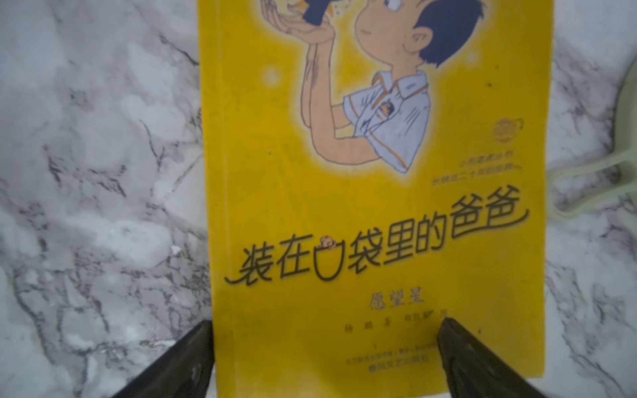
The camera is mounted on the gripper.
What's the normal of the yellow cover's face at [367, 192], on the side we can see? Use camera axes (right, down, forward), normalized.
(0.08, 0.00, -1.00)
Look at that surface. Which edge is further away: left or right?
the right edge
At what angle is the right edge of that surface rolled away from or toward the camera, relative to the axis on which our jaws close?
away from the camera by 5 degrees
